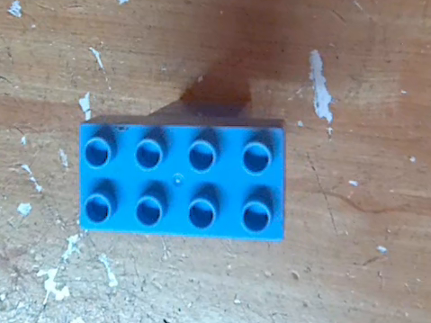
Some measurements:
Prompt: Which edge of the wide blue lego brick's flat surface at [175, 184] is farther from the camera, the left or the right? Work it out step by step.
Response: Normal (right, down, forward): x=-0.14, y=0.19, z=-0.97
Result: left

